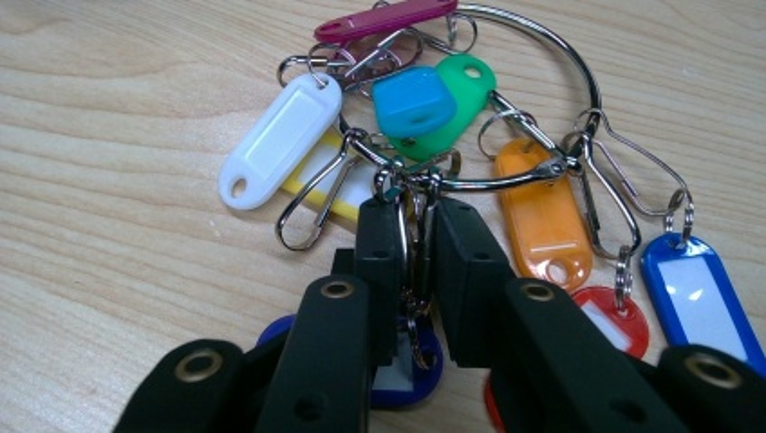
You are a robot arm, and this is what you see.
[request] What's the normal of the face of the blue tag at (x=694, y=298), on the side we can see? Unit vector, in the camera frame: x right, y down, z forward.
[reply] x=-0.01, y=-0.34, z=-0.94
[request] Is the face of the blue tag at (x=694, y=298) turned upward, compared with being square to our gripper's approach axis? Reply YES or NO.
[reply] YES
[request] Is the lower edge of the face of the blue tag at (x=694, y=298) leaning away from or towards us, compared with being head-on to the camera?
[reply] Towards.
